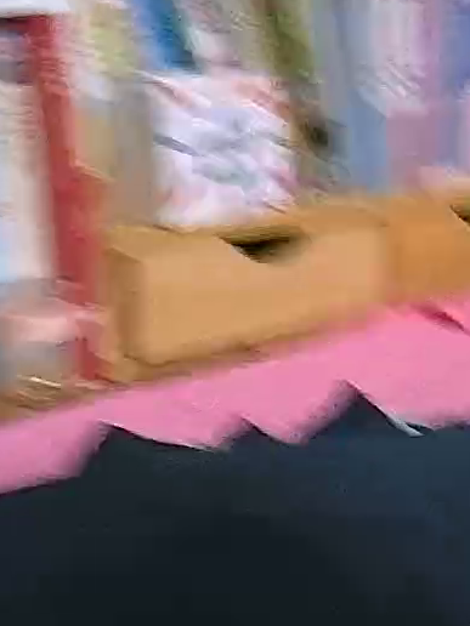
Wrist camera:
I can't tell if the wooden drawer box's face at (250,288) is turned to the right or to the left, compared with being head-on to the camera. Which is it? right
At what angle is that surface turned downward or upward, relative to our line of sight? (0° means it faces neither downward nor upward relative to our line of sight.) 8 degrees down
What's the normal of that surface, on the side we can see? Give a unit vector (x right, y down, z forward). x=0.60, y=0.14, z=-0.78
